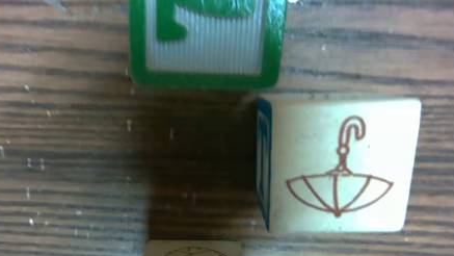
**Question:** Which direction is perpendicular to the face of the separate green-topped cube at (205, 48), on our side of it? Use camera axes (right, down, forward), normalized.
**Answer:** x=0.03, y=0.16, z=-0.99

